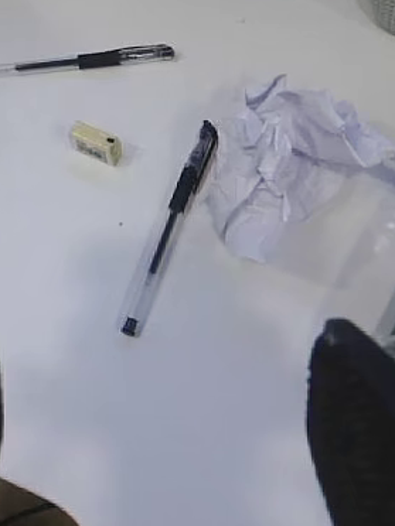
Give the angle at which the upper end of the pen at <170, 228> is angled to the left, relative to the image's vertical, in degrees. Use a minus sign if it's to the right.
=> -22
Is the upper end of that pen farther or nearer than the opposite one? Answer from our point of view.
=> Farther
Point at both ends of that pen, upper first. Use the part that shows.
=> <212, 123> and <127, 335>
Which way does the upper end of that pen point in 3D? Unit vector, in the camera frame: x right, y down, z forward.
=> x=0.34, y=-0.90, z=0.27
